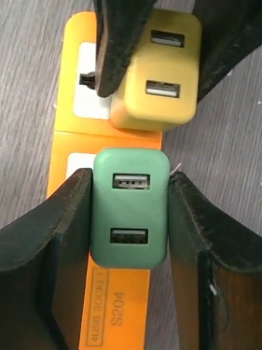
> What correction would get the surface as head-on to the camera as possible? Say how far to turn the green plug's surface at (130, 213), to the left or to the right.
turn it to the left by 2°
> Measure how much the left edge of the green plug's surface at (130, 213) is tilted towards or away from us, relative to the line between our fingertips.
towards us by 3°
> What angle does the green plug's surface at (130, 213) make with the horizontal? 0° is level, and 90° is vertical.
7°
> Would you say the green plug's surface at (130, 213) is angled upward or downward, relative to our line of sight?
downward
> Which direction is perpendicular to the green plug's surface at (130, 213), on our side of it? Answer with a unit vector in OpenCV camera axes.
(0.04, 0.08, -1.00)
